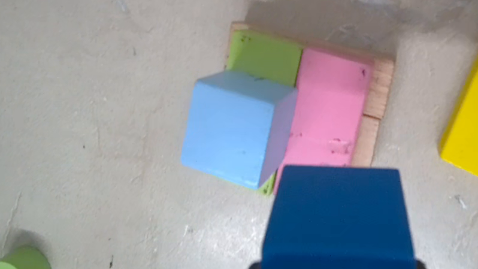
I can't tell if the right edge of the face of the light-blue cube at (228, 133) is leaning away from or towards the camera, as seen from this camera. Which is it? towards
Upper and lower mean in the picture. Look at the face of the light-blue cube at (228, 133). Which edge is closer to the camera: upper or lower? upper
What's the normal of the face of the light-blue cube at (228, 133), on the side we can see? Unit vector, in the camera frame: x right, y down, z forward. (-0.39, 0.24, -0.89)
